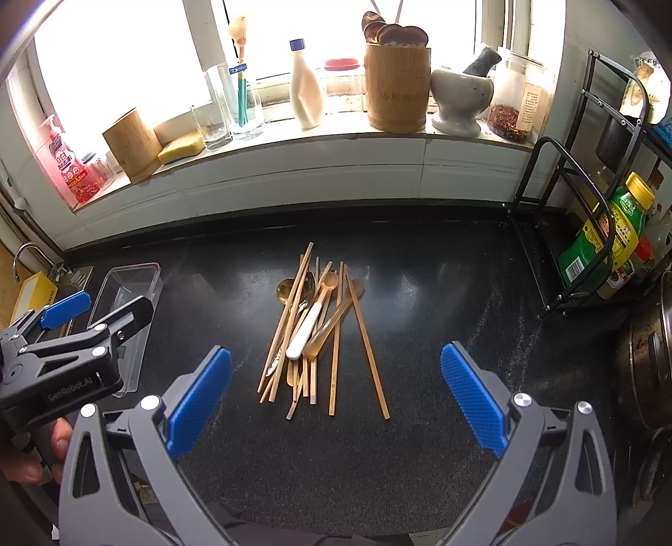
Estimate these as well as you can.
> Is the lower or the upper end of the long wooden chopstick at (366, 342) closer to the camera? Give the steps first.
Ends: lower (387, 419); upper (345, 265)
Axis, upper to lower (right, down, forward): x=0.21, y=0.83, z=-0.52
Result: lower
